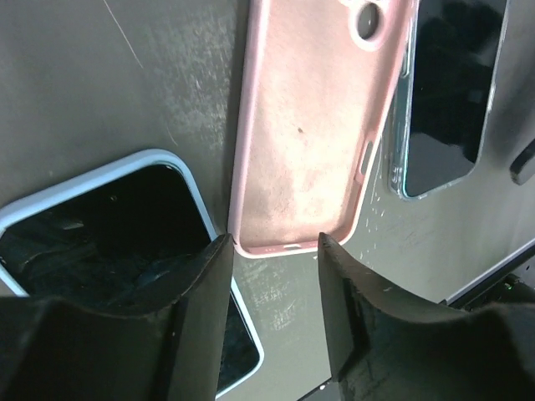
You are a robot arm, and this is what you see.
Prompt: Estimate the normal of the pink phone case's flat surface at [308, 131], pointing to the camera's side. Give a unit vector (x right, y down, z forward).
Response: x=0.45, y=0.38, z=-0.81

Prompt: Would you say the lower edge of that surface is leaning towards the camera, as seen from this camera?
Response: no

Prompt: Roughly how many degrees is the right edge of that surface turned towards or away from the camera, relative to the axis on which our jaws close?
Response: 28 deg away from the camera

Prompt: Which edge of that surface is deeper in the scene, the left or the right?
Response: the right edge

